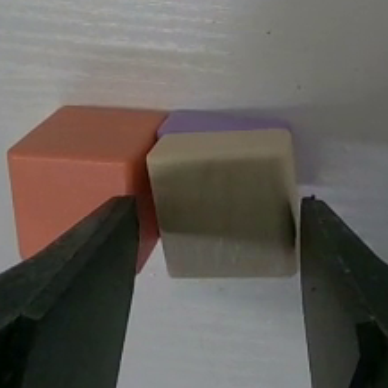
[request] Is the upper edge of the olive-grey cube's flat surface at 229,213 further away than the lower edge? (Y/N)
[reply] N
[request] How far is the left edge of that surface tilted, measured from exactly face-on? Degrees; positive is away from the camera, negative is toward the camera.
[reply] 4
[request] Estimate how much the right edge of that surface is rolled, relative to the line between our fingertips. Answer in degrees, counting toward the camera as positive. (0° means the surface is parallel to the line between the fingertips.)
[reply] 2
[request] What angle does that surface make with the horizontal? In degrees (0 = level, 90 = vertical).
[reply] 8 degrees
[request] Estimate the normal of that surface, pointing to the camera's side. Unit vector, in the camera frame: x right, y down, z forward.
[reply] x=-0.12, y=0.40, z=-0.91
